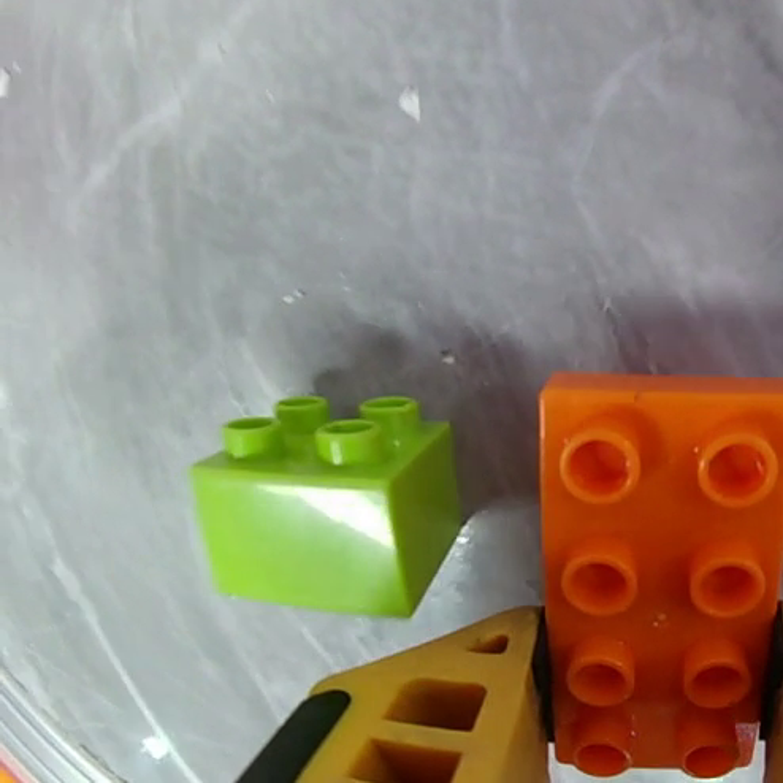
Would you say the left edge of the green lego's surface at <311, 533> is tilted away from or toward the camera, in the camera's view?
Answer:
Away
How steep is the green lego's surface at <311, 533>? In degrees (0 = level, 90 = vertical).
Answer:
1 degree
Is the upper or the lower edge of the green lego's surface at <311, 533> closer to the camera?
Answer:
Upper
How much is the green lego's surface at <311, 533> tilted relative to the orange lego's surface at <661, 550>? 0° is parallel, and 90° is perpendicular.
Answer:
4 degrees
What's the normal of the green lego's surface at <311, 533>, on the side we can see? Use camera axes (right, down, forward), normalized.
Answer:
[-0.33, 0.21, -0.92]
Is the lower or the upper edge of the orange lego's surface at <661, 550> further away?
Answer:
Lower
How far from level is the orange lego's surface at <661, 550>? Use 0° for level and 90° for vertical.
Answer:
2 degrees
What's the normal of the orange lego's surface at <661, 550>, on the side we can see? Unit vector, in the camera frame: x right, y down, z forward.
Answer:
[-0.38, 0.18, -0.91]
